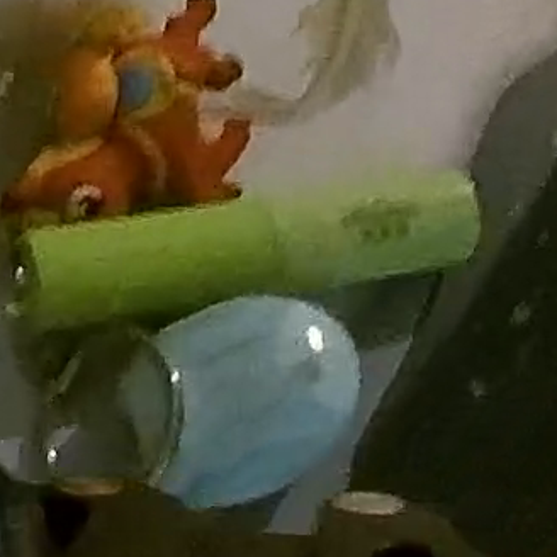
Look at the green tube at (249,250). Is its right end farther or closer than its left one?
Farther
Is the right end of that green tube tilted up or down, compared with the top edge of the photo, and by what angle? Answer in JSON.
{"direction": "up", "degrees": 10}
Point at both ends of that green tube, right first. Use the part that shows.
(478,208) and (17,287)
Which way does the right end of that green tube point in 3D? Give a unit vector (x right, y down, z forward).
(0.93, -0.14, 0.34)
